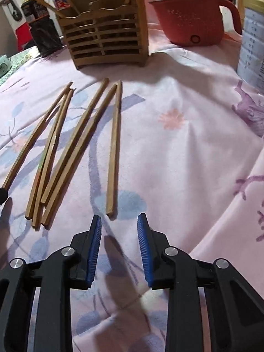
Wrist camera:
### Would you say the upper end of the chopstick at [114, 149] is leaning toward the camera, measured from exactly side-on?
No

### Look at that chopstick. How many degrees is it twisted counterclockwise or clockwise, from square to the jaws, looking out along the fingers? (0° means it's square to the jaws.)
3 degrees clockwise

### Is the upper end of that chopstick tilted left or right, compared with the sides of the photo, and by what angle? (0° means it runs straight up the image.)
4 degrees right

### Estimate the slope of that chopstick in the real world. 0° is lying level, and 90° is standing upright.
0 degrees

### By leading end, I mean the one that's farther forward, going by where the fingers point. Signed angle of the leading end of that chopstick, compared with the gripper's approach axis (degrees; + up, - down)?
47

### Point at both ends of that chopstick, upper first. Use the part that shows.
[119, 81] and [110, 218]

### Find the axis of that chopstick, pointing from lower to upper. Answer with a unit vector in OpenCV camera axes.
x=0.01, y=-0.88, z=0.47

